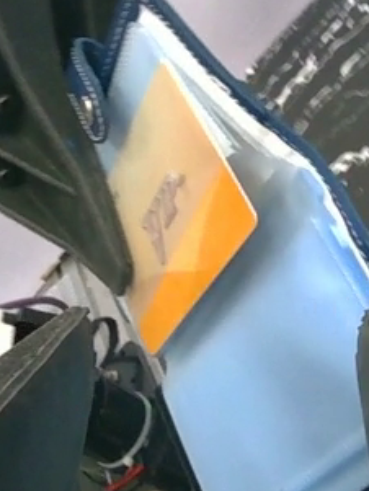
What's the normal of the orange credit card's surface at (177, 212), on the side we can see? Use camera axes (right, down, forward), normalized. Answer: [-0.84, 0.22, -0.49]
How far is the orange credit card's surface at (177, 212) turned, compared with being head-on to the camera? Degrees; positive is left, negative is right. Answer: 60
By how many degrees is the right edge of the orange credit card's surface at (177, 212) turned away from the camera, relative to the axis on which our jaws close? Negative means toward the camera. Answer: -55
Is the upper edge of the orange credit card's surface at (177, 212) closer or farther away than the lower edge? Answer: closer
